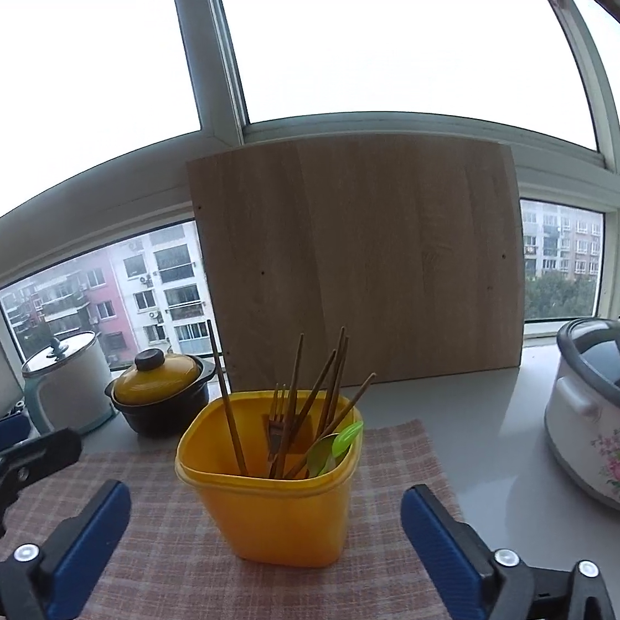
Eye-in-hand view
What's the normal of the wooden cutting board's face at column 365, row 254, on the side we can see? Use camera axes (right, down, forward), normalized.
[0.03, 0.20, -0.98]
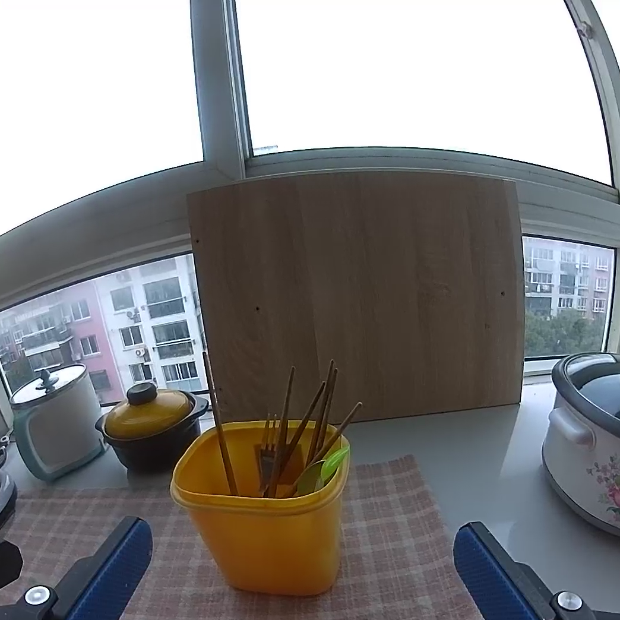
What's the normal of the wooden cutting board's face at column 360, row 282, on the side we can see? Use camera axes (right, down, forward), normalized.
[0.03, 0.09, -1.00]
